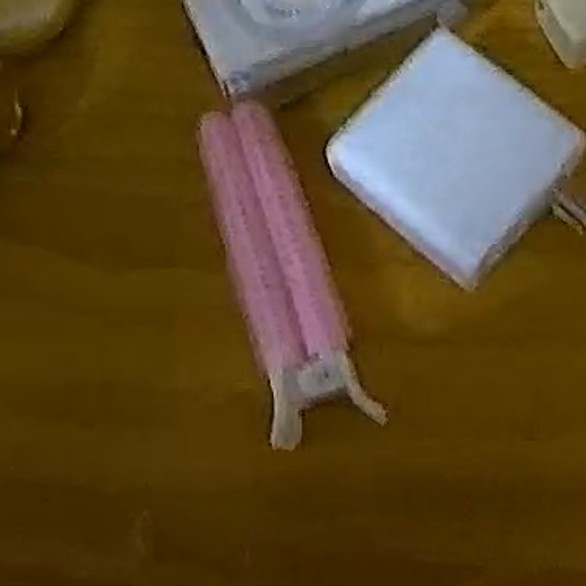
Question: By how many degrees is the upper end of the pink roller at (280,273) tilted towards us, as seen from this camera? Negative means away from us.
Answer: -15

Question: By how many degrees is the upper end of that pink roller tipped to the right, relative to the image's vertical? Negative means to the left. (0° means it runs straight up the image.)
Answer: -16

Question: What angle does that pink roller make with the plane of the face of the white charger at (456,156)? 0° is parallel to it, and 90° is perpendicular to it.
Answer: 1°

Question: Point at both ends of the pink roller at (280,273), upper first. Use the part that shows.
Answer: (232,106) and (329,438)

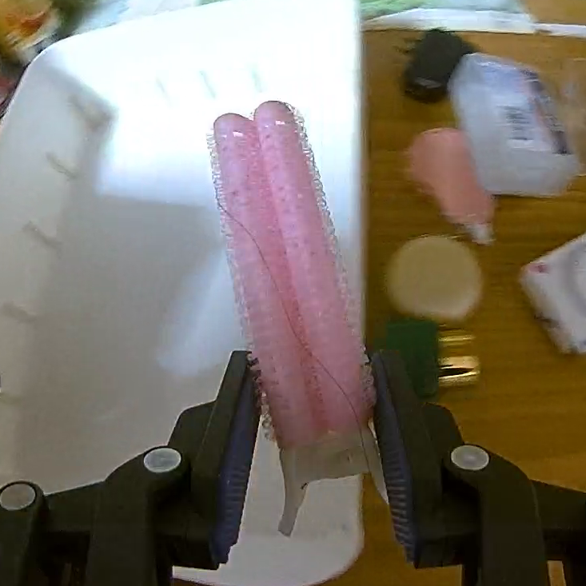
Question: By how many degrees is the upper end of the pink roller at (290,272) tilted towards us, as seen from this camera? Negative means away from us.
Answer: -10

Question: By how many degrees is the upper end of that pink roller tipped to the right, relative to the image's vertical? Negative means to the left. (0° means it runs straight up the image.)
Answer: -14

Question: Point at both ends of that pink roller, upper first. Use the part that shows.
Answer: (250,106) and (333,438)

